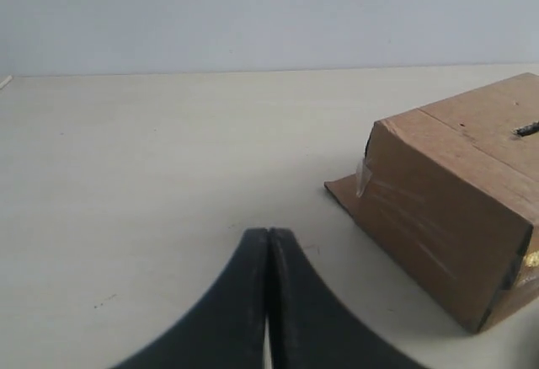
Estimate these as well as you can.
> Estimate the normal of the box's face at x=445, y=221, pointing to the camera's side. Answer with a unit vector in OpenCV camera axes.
[-0.88, 0.24, -0.41]
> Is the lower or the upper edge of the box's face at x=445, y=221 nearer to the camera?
the upper edge
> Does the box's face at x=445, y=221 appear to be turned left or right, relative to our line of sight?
left
